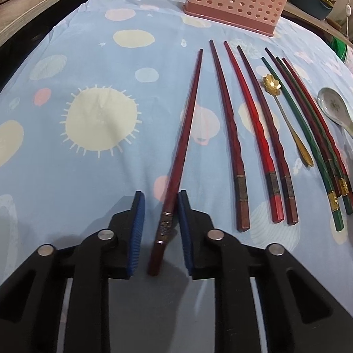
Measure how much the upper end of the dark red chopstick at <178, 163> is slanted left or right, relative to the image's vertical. right by 12 degrees
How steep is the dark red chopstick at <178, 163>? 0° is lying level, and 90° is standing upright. 1 degree
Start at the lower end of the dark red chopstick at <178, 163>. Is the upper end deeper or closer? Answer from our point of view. deeper
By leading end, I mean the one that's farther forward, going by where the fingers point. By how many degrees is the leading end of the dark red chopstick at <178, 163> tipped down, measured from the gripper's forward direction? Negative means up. -40
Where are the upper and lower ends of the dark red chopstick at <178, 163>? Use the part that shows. <201, 49> and <151, 275>
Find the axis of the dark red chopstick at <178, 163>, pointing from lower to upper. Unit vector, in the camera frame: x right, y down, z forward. (0.19, -0.88, 0.43)
